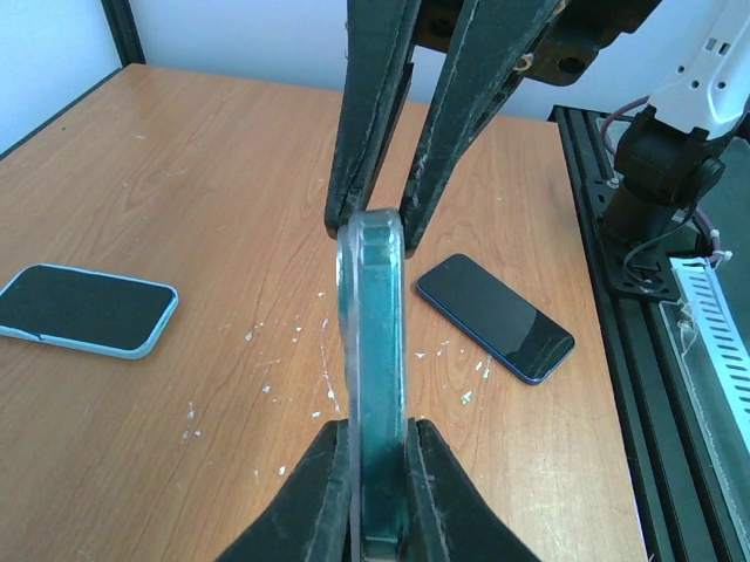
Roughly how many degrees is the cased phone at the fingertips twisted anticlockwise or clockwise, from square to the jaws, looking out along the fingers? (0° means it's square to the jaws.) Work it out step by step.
Ends: upper column 372, row 210; lower column 380, row 561
Axis, lower to upper (right, down, forward): x=-0.02, y=-0.99, z=0.14
Fingers: x=0.00, y=-0.42, z=0.91
Result: Anticlockwise by 1°
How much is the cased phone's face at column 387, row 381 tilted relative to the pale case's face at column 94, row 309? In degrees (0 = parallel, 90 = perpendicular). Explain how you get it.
Normal (right, down, forward): x=0.03, y=-0.13, z=-0.99
Other normal: x=0.07, y=-0.66, z=-0.74
Result: 34°
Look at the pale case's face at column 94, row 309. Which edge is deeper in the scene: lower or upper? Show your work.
Normal (right, down, forward): x=0.07, y=-0.66, z=-0.74
Result: Upper
